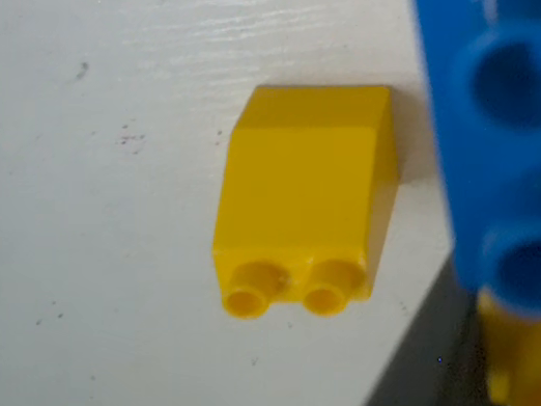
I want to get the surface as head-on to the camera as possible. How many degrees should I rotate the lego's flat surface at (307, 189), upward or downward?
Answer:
turn it 6 degrees down
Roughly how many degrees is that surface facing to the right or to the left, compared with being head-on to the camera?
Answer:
15 degrees left
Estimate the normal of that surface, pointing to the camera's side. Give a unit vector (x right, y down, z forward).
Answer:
x=-0.29, y=-0.10, z=-0.95
